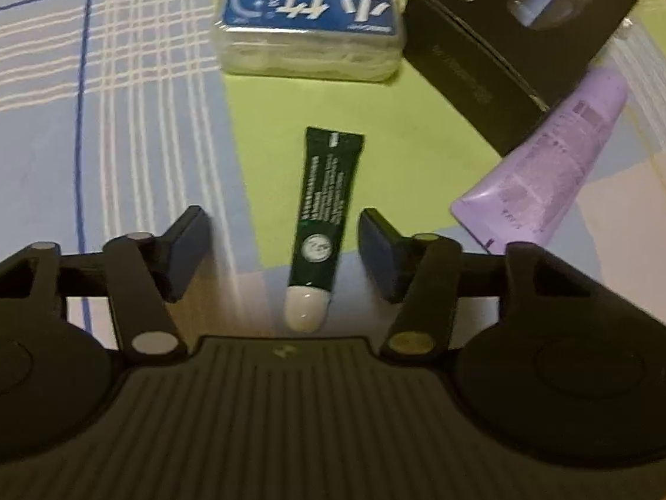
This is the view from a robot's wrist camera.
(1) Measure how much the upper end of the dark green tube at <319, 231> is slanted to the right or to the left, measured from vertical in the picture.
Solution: Right by 9 deg.
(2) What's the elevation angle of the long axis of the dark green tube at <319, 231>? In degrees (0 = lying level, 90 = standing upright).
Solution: 3 deg.
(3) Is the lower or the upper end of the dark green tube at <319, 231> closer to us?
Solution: Lower.
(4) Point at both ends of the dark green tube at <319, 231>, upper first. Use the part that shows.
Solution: <333, 130> and <302, 332>
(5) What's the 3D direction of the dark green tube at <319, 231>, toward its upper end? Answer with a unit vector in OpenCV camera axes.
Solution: [0.13, -0.96, 0.25]
